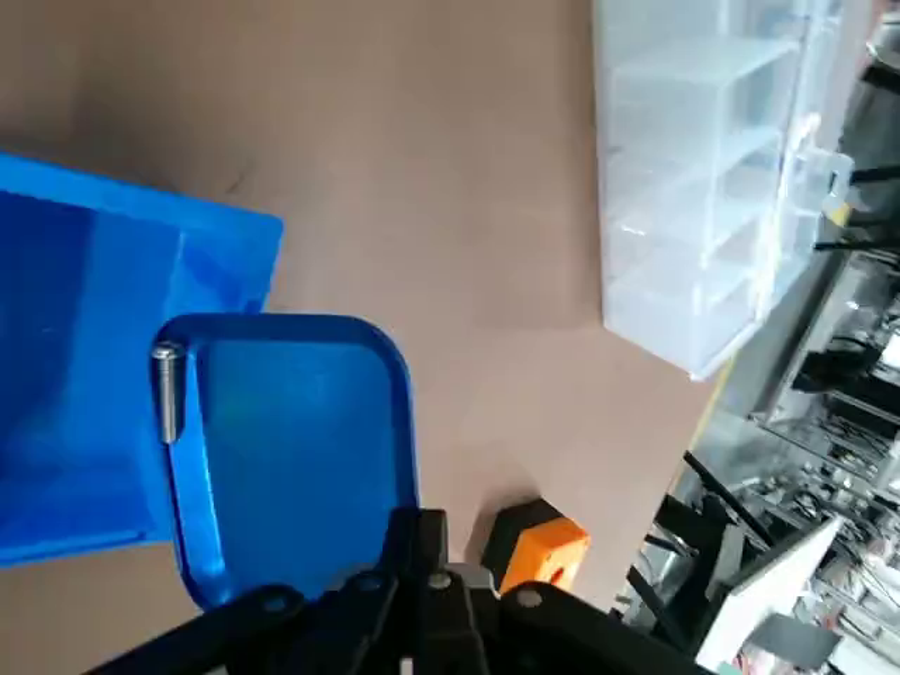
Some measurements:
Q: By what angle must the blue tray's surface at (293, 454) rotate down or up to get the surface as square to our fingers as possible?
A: turn it 4° up
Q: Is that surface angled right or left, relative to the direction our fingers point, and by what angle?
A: 5° left
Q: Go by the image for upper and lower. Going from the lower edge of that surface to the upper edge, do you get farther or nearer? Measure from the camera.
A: nearer
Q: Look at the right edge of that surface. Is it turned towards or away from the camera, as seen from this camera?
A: towards
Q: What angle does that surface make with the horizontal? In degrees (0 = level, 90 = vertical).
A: 47°
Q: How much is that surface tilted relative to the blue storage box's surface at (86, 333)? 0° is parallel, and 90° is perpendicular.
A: 47°
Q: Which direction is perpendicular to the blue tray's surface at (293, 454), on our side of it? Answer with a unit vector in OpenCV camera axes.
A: x=-0.10, y=0.17, z=-0.98
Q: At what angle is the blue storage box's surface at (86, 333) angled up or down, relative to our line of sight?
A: 22° down
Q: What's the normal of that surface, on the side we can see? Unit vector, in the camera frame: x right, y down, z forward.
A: x=0.61, y=0.38, z=-0.69
